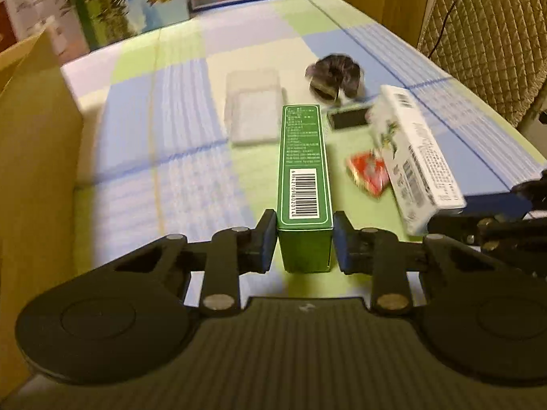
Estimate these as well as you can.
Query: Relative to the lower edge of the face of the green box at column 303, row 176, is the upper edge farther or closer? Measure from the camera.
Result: farther
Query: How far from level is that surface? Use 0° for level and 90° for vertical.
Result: 5°
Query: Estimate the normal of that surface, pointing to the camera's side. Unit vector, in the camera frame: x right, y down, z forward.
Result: [-0.10, -0.59, -0.80]
